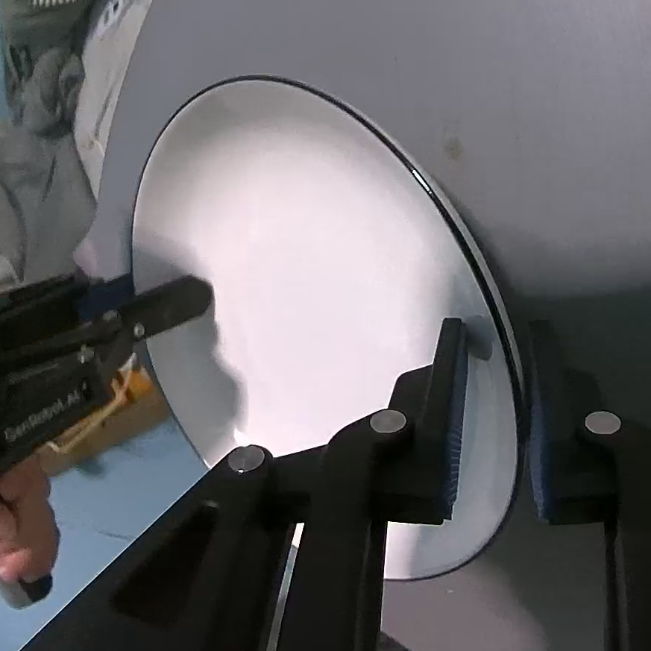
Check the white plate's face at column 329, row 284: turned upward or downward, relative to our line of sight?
Downward
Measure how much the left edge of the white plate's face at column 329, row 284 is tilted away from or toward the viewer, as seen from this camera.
39° away from the viewer
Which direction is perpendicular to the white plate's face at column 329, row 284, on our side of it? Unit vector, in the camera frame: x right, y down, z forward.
x=-0.60, y=0.37, z=-0.71
